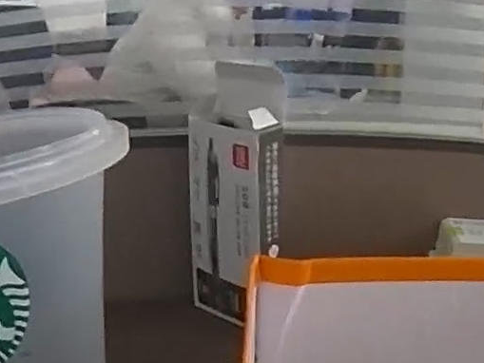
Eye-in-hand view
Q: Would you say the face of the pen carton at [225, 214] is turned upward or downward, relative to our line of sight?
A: downward
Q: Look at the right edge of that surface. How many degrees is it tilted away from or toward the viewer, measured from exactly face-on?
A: 52 degrees toward the viewer
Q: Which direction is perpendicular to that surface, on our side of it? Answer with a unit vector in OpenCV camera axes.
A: x=-0.75, y=0.21, z=-0.62
